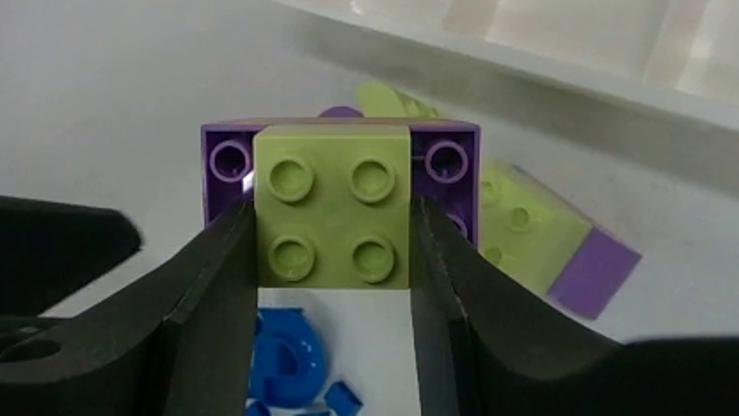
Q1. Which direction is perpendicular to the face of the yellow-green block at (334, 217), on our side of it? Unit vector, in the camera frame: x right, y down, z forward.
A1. x=-0.01, y=0.26, z=-0.96

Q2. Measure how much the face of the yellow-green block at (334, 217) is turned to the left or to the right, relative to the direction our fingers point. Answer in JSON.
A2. {"direction": "left", "degrees": 2}

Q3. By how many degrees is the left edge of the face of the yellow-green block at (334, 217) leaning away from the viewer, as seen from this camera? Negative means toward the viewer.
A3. 4

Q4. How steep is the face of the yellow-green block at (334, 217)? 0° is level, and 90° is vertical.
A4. 39 degrees

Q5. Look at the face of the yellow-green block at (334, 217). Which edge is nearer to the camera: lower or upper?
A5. The upper edge

